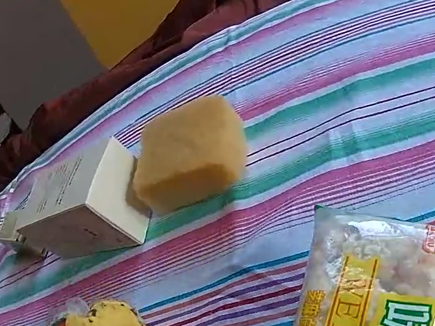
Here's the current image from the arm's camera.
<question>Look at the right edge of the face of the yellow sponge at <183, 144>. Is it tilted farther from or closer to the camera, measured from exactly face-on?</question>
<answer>closer to the camera</answer>
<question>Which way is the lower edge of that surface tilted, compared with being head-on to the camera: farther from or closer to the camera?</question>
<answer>closer to the camera</answer>
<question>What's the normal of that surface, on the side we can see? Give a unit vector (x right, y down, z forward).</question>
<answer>(-0.46, -0.46, -0.76)</answer>
